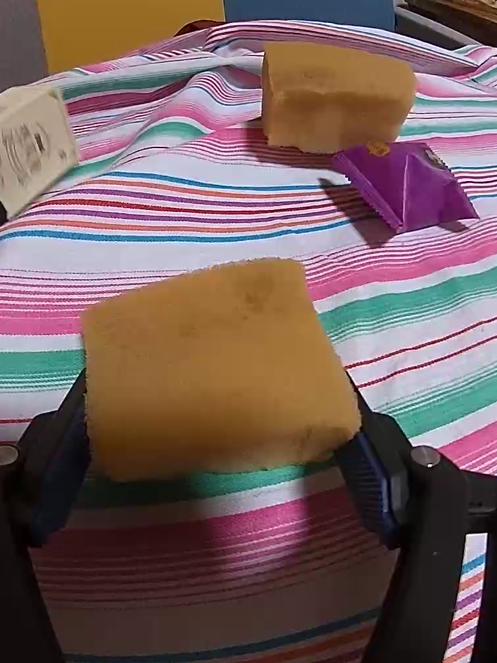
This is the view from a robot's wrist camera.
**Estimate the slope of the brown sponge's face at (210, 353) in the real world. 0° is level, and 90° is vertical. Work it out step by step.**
Normal (right, down, forward): x=-0.07, y=-0.63, z=-0.77
Up: x=0.00, y=-0.58, z=-0.81
Result: 6°

